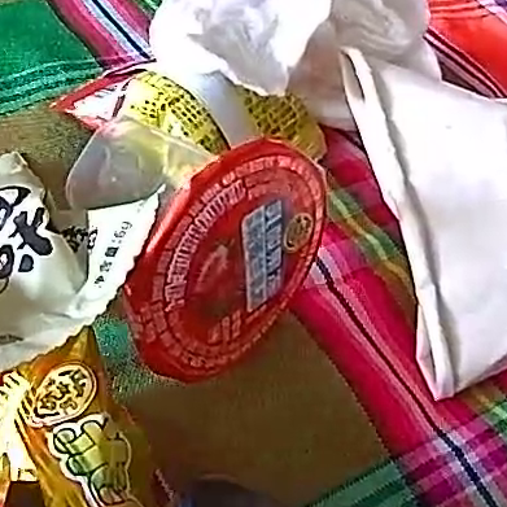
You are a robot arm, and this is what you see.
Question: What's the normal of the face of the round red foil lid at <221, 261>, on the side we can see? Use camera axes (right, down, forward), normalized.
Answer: x=0.68, y=0.38, z=-0.62

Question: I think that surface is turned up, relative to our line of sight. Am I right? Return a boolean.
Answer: False

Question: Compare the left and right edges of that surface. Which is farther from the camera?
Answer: Right.

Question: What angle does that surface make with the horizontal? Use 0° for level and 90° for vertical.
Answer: 71 degrees.

